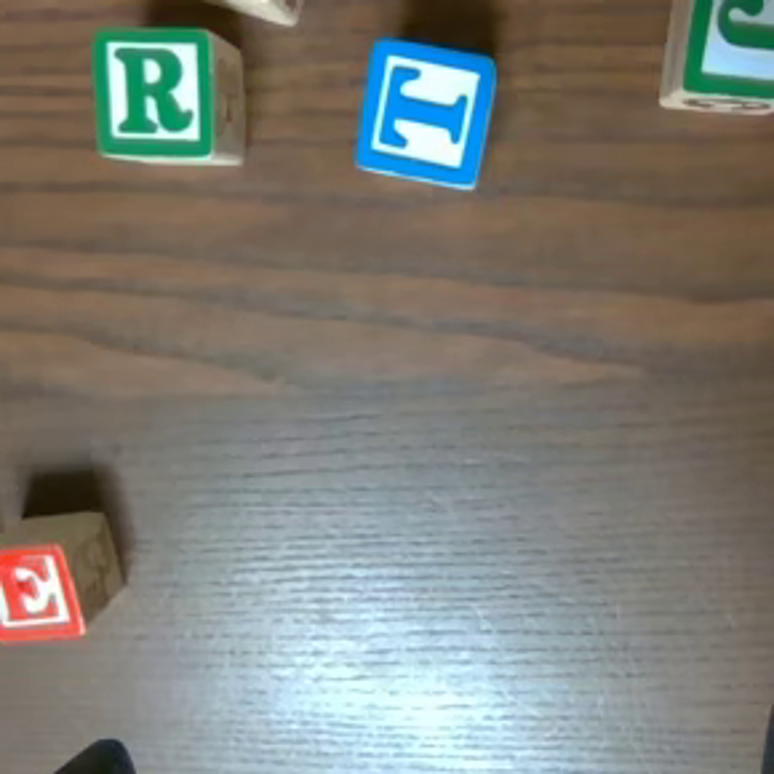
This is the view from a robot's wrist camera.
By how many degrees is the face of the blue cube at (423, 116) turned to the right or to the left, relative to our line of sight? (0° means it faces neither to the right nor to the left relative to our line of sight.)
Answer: 5° left.
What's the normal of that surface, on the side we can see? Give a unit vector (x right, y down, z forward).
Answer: x=-0.13, y=0.19, z=-0.97
